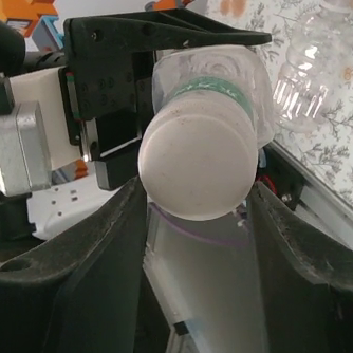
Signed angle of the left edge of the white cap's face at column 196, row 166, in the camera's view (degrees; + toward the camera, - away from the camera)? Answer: -4
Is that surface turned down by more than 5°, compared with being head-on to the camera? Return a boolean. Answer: true
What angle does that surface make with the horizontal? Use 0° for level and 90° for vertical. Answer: 60°
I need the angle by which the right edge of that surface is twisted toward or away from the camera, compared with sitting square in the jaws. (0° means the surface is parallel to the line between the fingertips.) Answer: 2° toward
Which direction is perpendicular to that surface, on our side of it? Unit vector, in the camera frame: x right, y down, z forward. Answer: [-0.11, 0.40, -0.91]
